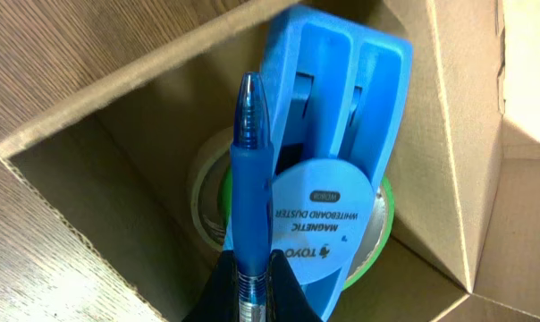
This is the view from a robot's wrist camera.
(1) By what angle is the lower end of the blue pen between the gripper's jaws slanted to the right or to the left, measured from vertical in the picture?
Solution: 0 degrees
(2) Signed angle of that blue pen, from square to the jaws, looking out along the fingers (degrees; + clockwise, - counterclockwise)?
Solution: -1
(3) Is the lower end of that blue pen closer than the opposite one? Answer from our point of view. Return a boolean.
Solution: False
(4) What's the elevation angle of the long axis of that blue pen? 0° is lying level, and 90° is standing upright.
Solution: 0 degrees
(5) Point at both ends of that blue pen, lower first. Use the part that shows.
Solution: [252, 321] and [251, 72]
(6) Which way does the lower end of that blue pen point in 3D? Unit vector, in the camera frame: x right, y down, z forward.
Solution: [-0.02, 0.94, 0.35]
